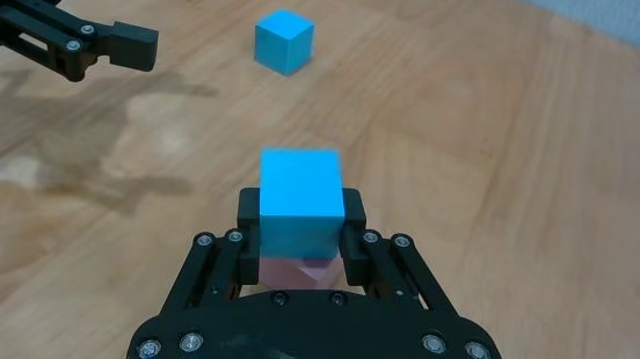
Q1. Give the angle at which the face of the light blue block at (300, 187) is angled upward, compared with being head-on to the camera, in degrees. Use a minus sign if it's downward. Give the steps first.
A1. Normal (right, down, forward): [0.08, -0.61, -0.79]
Result: 36

